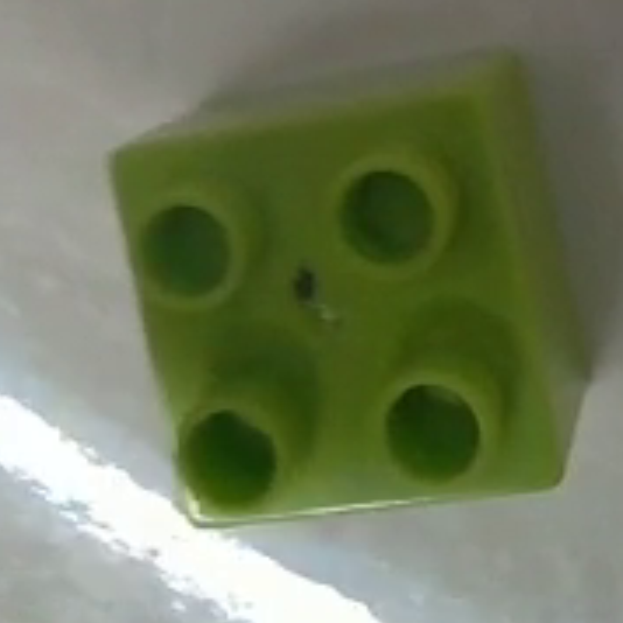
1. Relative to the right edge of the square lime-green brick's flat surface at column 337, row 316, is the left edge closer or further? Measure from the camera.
Further.
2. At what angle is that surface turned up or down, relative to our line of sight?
19 degrees down.
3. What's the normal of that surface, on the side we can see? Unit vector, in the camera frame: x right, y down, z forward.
(-0.28, 0.31, -0.91)
